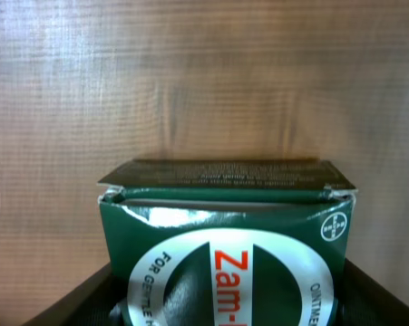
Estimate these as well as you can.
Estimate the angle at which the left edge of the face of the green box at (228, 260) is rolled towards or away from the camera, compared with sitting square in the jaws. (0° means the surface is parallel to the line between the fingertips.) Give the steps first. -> Normal (right, down, forward): [-0.13, 0.33, -0.93]
Line between the fingertips: [0.99, 0.01, -0.10]
Result: 2 degrees away from the camera
